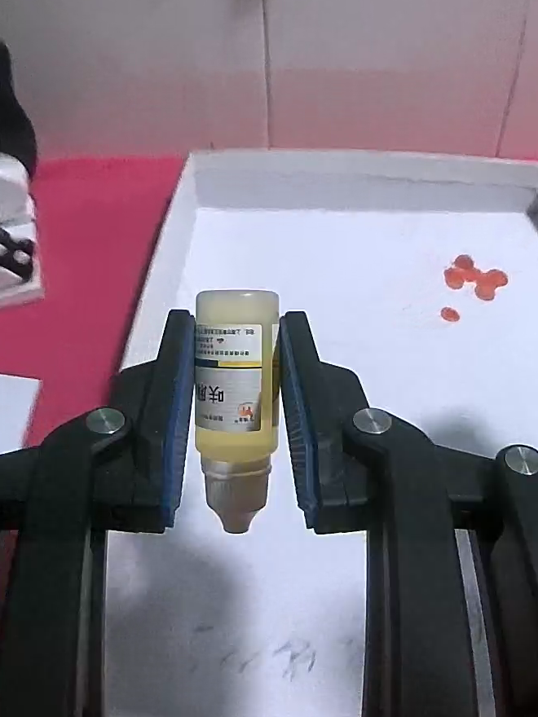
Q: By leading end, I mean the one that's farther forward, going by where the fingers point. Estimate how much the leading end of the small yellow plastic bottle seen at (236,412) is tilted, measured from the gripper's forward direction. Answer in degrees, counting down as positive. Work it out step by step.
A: Ends: upper (232,290); lower (240,532)
Axis, lower to upper (right, down, forward): (-0.03, -0.98, -0.18)
Fingers: (-0.07, -0.53, 0.84)
Result: -68
